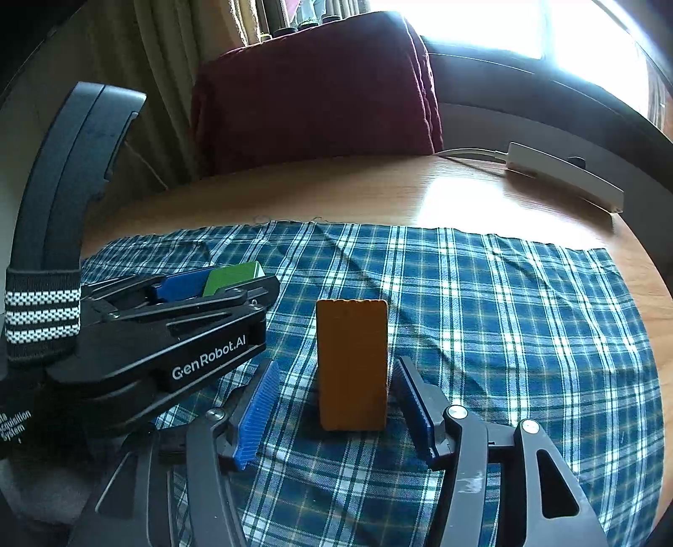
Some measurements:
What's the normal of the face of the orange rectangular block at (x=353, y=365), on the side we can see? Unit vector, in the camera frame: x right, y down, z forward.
(-0.04, -0.10, -0.99)
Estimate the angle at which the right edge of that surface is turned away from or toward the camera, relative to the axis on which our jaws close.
2 degrees toward
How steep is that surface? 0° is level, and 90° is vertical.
40 degrees
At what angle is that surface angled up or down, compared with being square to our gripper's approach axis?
16 degrees up
